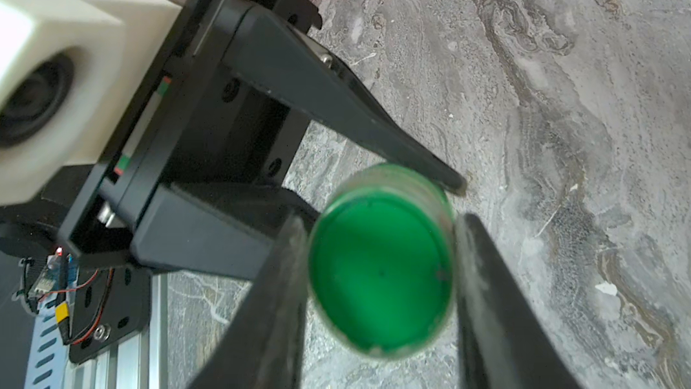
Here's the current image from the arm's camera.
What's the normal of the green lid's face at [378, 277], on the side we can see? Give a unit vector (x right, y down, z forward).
x=-0.19, y=0.24, z=-0.95

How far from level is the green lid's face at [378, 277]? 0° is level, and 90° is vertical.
33 deg

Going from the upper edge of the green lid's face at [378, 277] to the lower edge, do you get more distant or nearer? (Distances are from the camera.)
more distant

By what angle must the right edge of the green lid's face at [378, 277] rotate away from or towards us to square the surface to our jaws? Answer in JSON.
{"turn": "away", "degrees": 6}

